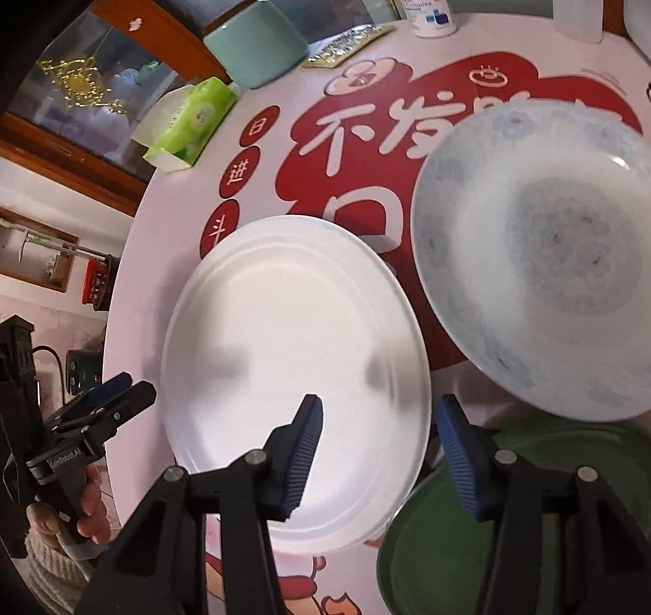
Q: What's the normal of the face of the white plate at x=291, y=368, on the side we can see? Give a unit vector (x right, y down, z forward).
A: [-0.48, -0.18, -0.86]
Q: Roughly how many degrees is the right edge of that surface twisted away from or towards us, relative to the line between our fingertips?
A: 18 degrees towards us
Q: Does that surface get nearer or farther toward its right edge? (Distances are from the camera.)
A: nearer
